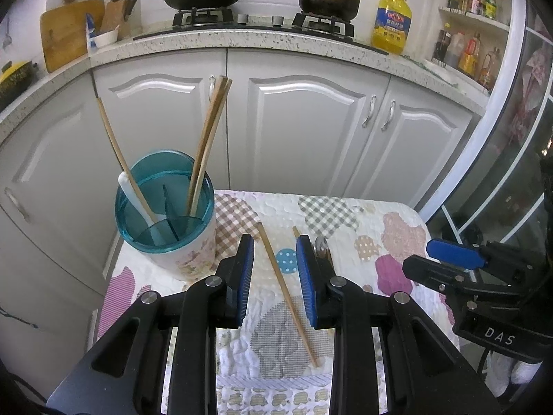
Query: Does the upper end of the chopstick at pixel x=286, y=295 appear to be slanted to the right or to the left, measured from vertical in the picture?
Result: left
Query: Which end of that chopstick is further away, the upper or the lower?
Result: upper
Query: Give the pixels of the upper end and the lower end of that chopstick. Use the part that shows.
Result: x=259, y=222 and x=316, y=366
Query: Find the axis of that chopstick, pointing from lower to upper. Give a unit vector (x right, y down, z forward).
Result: (-0.33, -0.76, 0.56)
